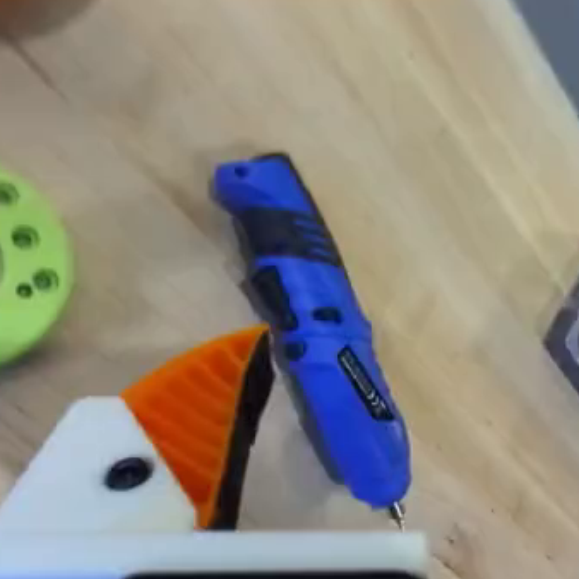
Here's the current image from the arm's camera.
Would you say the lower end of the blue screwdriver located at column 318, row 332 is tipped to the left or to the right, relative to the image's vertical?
to the right

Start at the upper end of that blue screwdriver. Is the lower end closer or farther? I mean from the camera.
farther

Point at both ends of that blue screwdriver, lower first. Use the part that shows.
column 385, row 511 and column 252, row 154

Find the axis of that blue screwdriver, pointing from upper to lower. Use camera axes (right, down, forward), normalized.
x=0.35, y=0.93, z=0.11

